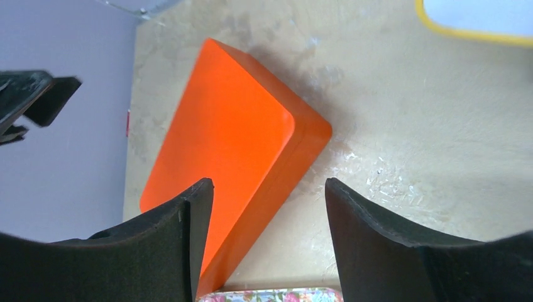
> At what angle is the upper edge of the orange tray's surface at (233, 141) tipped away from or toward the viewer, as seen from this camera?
6° away
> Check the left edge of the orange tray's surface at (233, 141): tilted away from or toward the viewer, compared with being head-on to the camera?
away
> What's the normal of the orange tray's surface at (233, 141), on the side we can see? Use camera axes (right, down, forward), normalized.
(-0.70, -0.04, -0.72)
